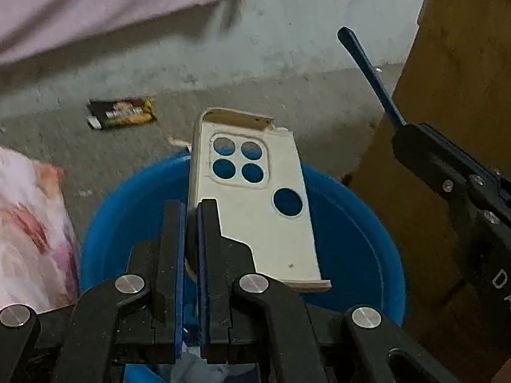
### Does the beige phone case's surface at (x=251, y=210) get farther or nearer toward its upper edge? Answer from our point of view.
farther

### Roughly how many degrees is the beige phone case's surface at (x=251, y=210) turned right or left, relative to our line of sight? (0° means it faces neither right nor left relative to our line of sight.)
right by 17 degrees

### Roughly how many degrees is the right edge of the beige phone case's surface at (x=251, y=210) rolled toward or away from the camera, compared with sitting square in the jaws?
away by 5 degrees

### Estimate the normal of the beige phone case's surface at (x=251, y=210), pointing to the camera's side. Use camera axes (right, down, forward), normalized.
[0.24, -0.58, -0.77]

